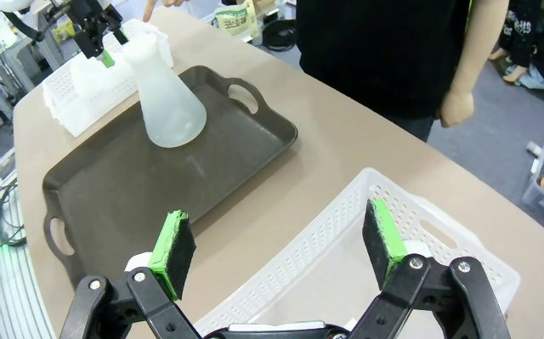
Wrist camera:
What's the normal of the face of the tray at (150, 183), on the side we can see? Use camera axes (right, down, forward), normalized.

x=-0.14, y=-0.55, z=-0.82

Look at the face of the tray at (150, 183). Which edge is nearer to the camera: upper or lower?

lower

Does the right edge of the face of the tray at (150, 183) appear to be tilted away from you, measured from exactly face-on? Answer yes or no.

no

